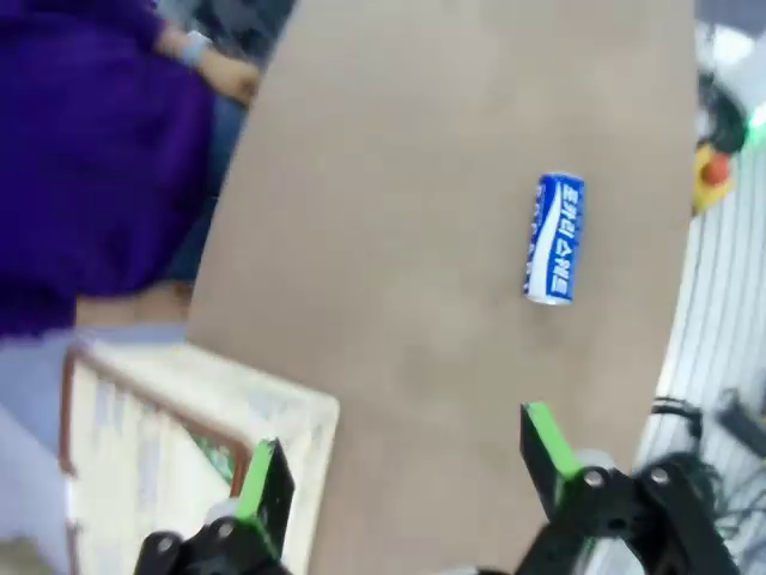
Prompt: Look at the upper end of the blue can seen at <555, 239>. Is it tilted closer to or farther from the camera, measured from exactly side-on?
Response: Farther.

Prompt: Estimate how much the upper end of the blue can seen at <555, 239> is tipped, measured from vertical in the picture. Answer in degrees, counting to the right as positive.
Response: 6

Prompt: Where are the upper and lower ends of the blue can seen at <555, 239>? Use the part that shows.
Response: <561, 174> and <547, 304>

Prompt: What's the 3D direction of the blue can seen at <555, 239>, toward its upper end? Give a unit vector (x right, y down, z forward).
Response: (0.17, -0.98, 0.08)

